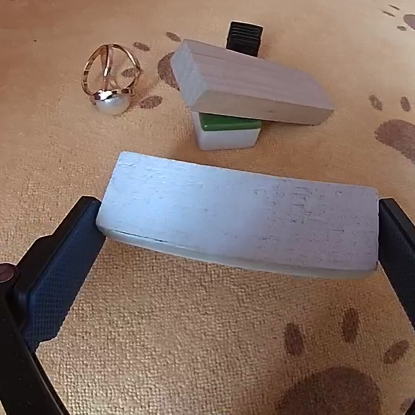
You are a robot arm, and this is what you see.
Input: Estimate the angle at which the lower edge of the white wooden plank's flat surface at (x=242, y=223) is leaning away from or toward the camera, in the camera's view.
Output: 18° toward the camera.
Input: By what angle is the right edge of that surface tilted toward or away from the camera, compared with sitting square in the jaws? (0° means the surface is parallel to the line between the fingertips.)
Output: 1° toward the camera.
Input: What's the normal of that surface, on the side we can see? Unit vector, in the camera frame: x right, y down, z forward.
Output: [-0.07, -0.35, -0.93]
